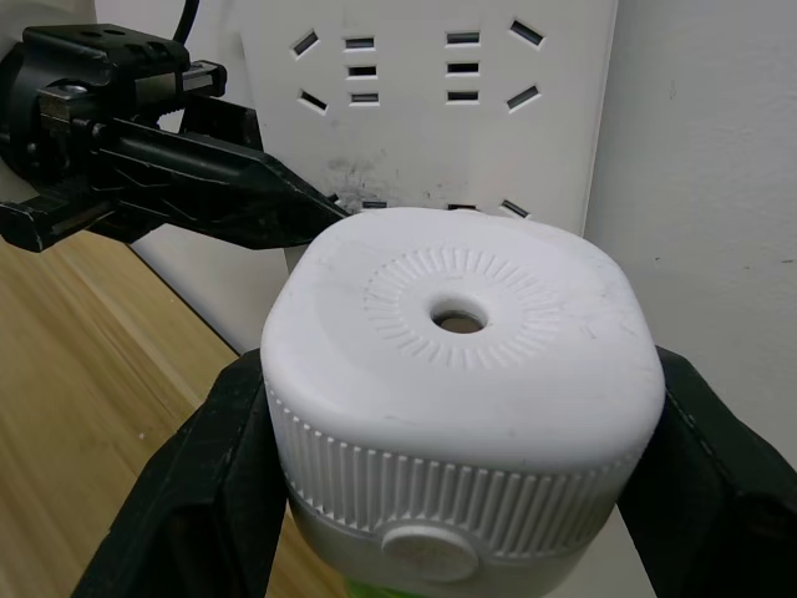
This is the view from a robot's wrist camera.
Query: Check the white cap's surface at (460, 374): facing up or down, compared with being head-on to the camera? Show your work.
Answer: Normal (right, down, forward): x=0.06, y=-0.77, z=-0.64
Result: Up
